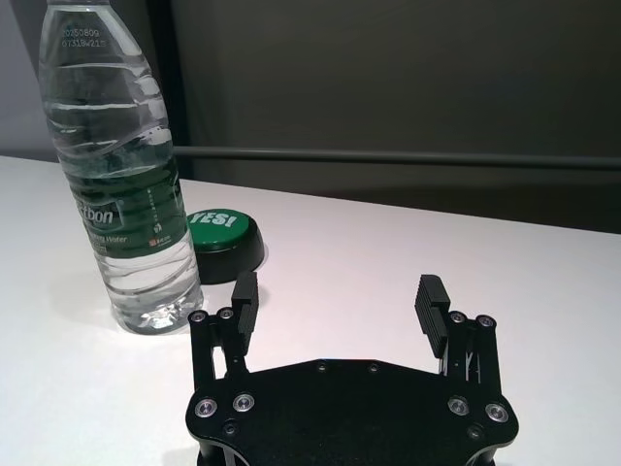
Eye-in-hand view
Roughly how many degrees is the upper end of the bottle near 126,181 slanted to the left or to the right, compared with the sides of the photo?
16° left

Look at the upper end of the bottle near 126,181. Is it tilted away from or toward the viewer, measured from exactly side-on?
toward

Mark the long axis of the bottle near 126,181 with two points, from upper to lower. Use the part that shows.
74,0 and 169,330

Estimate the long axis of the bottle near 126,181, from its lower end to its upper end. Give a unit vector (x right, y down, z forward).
(-0.02, -0.86, -0.51)

